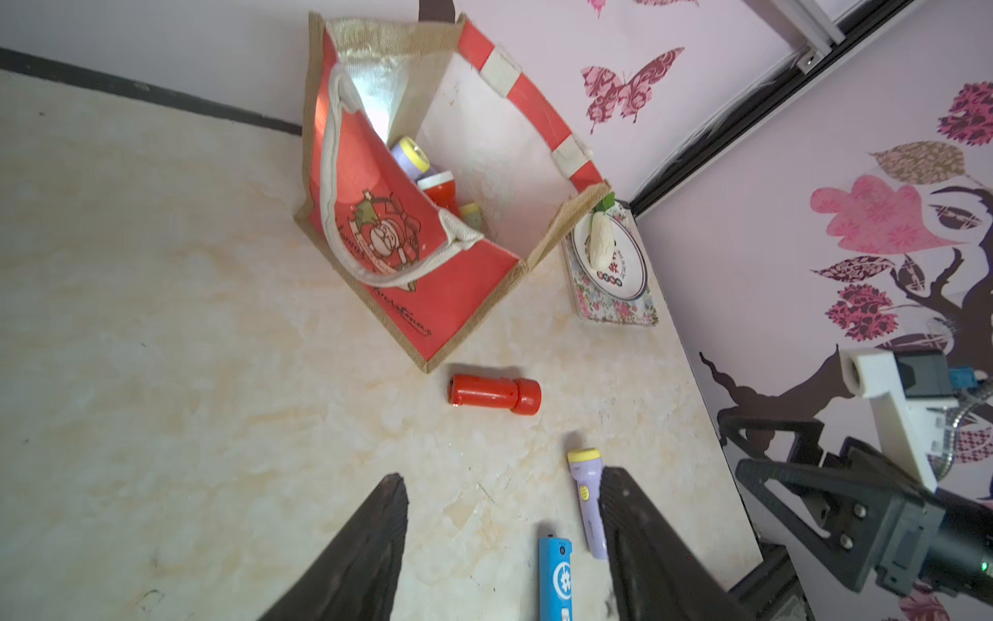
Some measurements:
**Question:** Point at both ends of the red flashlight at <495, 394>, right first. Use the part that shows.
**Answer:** <540, 400> and <449, 387>

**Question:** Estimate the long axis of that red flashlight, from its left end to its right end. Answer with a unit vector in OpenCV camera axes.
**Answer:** x=0.91, y=0.20, z=0.37

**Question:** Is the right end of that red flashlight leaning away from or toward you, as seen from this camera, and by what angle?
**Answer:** away from me by 24 deg

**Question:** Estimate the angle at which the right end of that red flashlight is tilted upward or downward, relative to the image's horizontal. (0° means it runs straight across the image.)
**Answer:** downward by 8 deg

